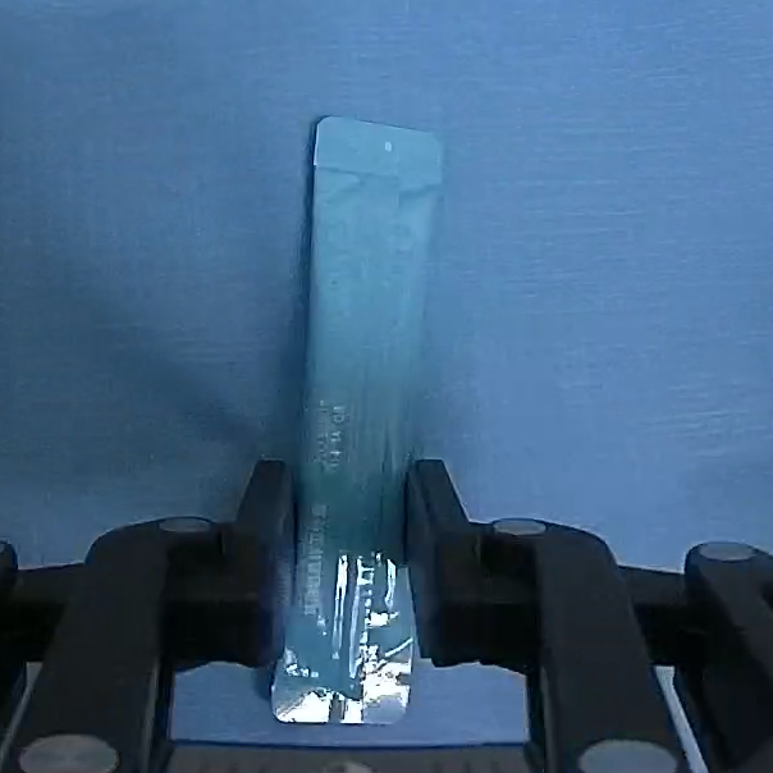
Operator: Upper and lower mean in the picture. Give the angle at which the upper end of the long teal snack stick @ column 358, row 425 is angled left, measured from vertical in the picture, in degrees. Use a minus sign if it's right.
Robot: -4
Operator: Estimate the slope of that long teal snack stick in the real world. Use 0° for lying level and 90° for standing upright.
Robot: 14 degrees
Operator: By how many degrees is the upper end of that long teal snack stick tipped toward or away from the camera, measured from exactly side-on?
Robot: away from the camera by 17 degrees
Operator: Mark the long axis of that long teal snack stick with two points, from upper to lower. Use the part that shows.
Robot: column 378, row 120 and column 337, row 727
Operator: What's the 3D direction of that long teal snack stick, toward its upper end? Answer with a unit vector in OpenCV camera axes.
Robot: [0.05, -0.95, 0.30]
